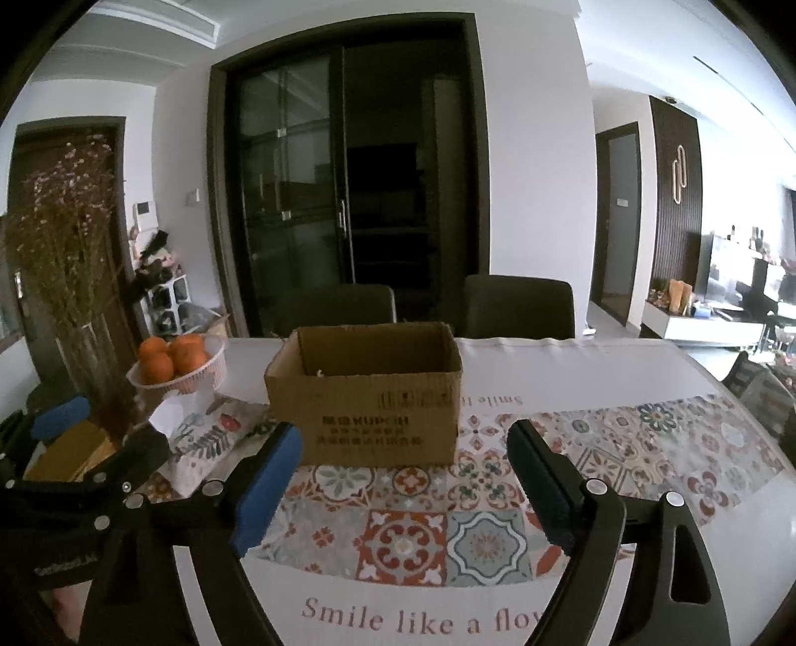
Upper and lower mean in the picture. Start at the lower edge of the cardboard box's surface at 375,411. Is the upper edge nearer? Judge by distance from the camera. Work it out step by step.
Normal (right, down, forward): x=-0.01, y=0.38, z=-0.92
Result: yes
